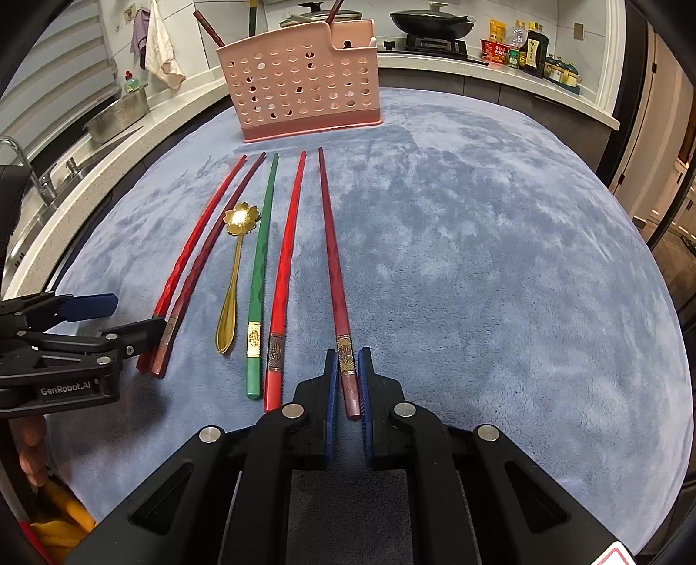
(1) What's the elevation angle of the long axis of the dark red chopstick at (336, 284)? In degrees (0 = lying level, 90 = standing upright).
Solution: 1°.
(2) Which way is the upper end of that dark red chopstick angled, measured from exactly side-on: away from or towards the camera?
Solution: Away.
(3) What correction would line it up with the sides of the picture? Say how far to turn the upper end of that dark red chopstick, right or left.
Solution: Turn it right by 7°.
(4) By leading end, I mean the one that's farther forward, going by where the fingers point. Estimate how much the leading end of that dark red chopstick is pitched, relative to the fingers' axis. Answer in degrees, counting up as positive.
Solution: 40
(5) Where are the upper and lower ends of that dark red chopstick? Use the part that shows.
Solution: (320, 148) and (355, 420)
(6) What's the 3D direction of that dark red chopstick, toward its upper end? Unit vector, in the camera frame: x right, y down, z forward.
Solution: x=-0.13, y=-0.79, z=0.61
